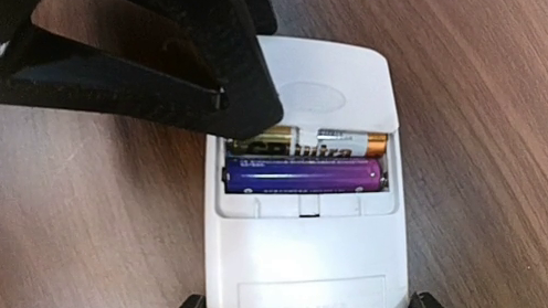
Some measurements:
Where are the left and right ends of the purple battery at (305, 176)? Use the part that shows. (224, 175) and (385, 175)
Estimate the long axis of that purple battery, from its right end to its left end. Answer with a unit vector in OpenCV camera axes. [-0.99, -0.02, -0.11]
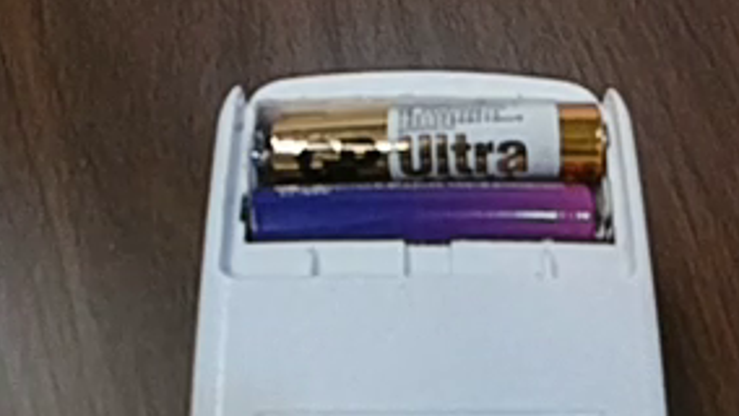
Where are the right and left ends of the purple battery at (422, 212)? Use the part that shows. (597, 214) and (248, 217)
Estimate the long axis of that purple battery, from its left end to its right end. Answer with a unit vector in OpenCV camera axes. [1.00, -0.02, -0.04]
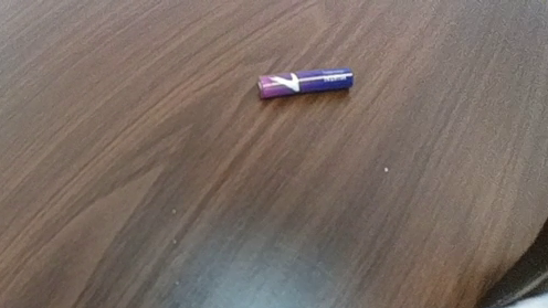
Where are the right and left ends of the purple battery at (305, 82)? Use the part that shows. (353, 77) and (258, 88)
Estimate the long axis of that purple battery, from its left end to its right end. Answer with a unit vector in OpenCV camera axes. [0.97, -0.17, 0.15]
